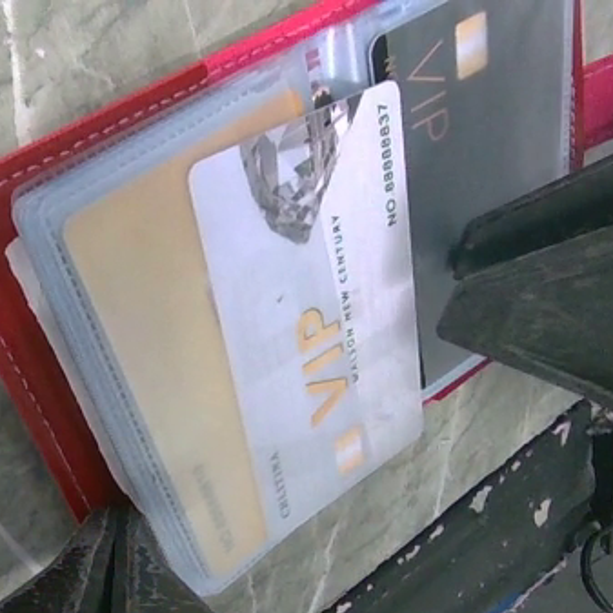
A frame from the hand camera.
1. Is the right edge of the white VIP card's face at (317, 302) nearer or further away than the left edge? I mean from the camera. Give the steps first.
Normal (right, down, forward): x=0.69, y=0.19, z=-0.70
Result: further away
